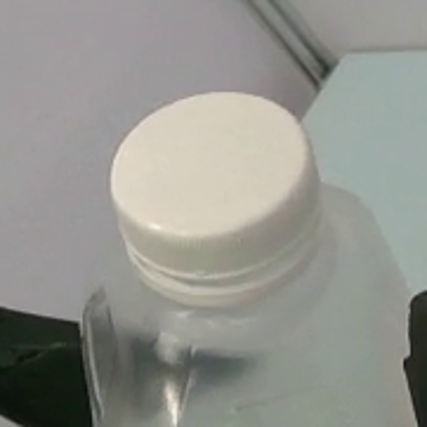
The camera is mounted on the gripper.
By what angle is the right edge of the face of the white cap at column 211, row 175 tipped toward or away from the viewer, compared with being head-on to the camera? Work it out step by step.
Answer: Normal (right, down, forward): [-0.17, -0.61, -0.77]
Result: toward by 13 degrees
